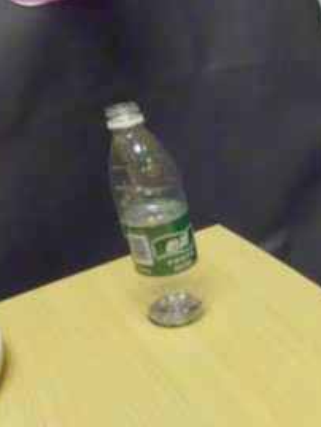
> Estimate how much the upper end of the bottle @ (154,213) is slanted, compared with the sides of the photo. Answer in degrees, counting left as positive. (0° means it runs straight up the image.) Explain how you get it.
Ends: upper (122,102); lower (176,326)
Result: 13
